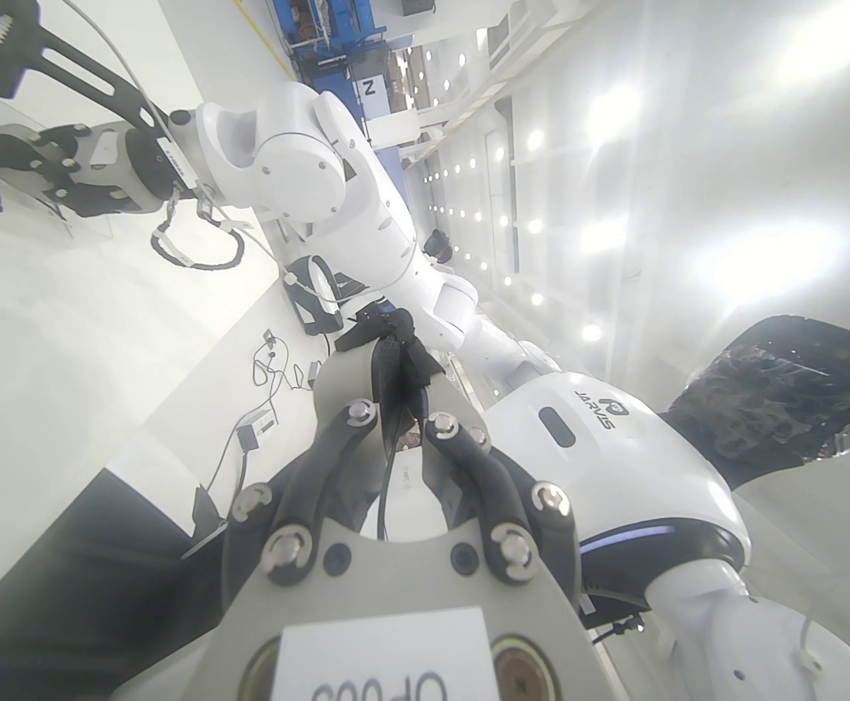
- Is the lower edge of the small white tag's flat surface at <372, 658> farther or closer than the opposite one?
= closer
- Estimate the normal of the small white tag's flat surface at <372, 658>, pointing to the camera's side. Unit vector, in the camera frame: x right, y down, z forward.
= [0.00, -0.84, -0.54]
